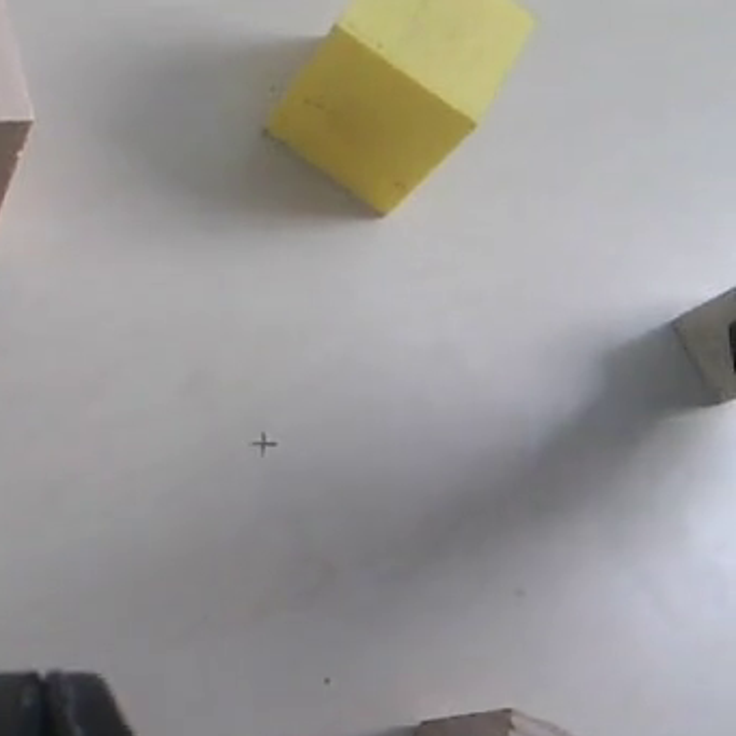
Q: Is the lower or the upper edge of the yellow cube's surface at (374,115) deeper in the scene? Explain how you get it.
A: Normal (right, down, forward): x=-0.43, y=0.70, z=-0.57
Result: Lower
